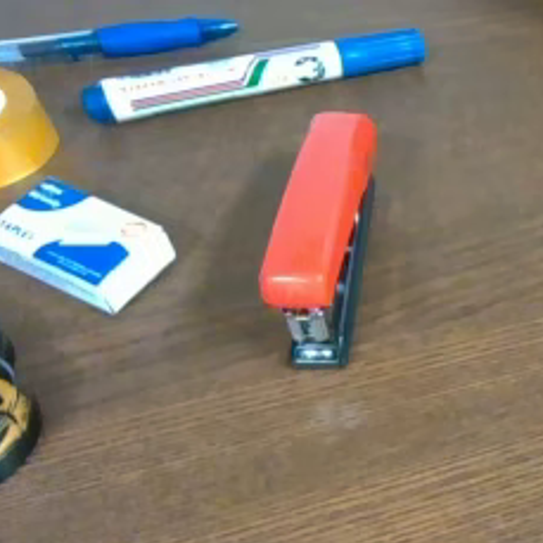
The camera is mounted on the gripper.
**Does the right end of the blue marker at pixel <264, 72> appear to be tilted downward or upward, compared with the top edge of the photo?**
Upward.

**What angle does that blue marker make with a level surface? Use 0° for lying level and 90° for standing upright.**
0°.

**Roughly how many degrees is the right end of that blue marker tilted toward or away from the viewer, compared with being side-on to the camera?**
6° away from the viewer.

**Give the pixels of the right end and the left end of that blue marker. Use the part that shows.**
<425, 41> and <85, 107>

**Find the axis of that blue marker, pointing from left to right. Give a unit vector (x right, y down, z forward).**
(0.95, -0.31, 0.04)

